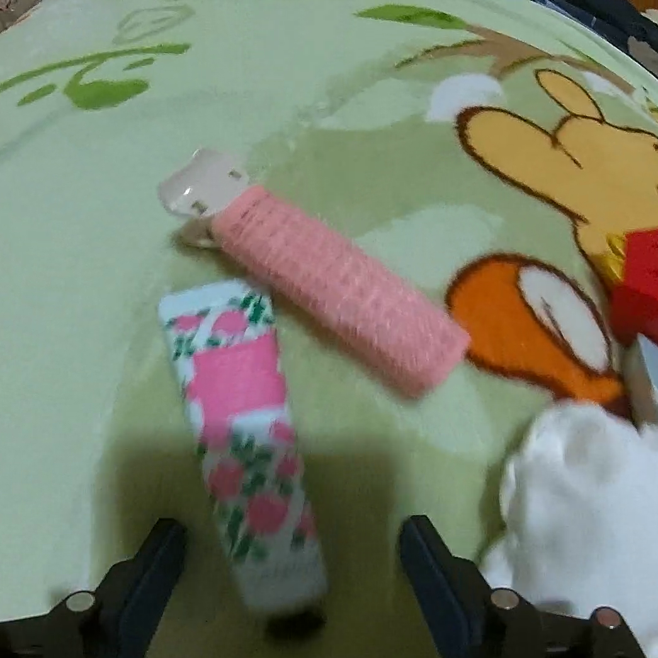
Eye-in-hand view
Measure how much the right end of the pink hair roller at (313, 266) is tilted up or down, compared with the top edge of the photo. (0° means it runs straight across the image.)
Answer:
36° down
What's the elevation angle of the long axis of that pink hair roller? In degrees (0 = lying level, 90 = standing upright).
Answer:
4°
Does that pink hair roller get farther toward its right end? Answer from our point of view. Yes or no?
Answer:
No
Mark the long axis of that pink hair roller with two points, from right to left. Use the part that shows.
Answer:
(447, 376) and (169, 172)
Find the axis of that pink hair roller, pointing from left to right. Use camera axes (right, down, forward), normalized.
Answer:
[0.78, 0.62, -0.08]
